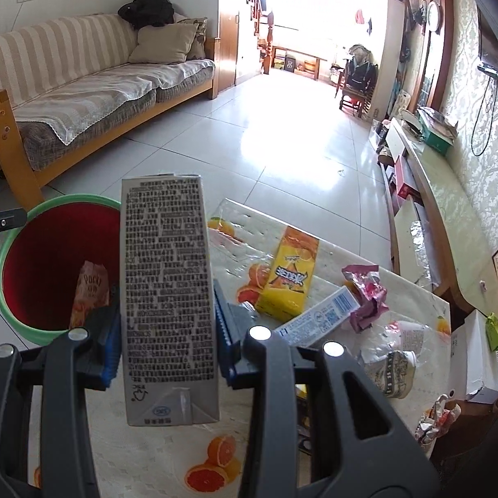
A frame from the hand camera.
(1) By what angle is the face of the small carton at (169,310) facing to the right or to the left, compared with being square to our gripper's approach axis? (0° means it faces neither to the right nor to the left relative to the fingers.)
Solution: to the left by 3 degrees
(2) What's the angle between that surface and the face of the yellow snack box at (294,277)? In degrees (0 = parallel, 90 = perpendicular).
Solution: 20 degrees
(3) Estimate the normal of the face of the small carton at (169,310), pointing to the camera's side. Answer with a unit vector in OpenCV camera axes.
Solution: x=0.25, y=-0.31, z=-0.92
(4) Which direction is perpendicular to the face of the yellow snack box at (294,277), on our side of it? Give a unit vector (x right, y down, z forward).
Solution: x=0.23, y=-0.62, z=-0.75
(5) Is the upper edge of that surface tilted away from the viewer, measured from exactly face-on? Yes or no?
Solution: yes
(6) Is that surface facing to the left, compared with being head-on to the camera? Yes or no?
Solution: no
